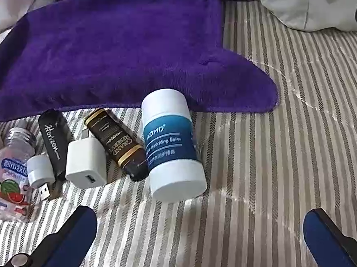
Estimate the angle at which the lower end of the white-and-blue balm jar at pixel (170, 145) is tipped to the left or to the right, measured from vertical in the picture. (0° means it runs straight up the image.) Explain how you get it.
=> Ends: lower (181, 201); upper (160, 89)
Result: Right by 11°.
